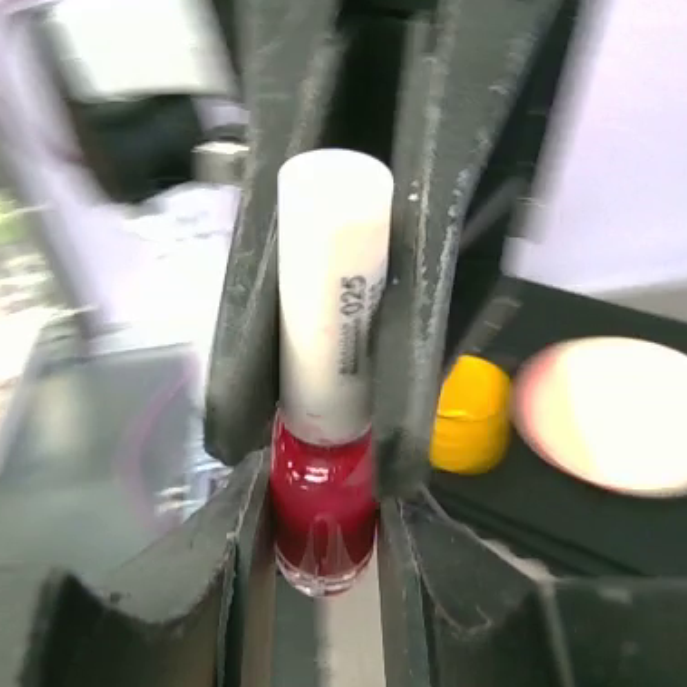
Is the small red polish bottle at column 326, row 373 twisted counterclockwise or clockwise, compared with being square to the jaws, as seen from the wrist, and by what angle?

Clockwise by 2°.

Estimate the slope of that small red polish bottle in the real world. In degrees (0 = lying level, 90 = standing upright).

80°.

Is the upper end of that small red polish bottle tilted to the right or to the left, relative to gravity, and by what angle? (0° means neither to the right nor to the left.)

To the right by 10°.

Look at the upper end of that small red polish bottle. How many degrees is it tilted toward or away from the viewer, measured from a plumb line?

Toward the viewer by 2°.

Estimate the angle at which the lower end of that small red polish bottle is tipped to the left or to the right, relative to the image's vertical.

To the left by 1°.

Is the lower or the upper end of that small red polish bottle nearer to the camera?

The upper end.

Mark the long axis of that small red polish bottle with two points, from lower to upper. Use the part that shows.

column 321, row 595 and column 331, row 149

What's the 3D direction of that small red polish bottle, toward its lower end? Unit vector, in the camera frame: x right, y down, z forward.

(-0.03, 0.76, 0.65)

